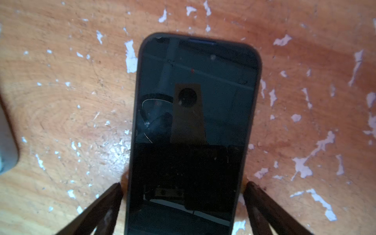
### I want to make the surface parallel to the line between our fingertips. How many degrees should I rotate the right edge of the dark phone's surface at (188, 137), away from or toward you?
Turn it 1 degree away from me.

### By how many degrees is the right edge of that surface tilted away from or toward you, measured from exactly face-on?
1 degree away.

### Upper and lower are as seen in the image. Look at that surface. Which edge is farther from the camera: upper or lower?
Lower.

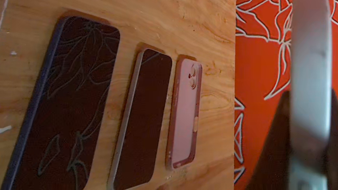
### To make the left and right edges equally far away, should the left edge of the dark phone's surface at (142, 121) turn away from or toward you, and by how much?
Turn it 54 degrees away from me.

